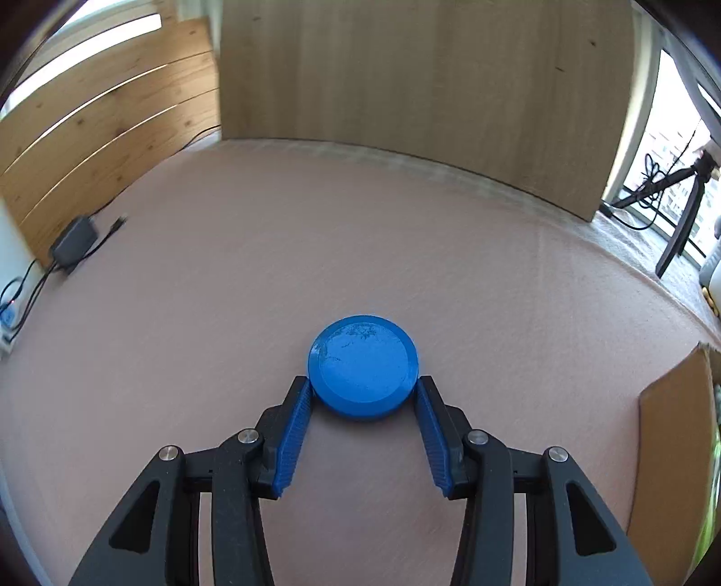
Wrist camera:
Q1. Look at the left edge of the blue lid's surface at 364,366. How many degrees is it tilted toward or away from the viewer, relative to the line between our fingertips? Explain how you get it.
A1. Normal (right, down, forward): [-0.02, -0.59, -0.81]
Line between the fingertips: [1.00, 0.00, 0.00]
Result: away by 1 degree

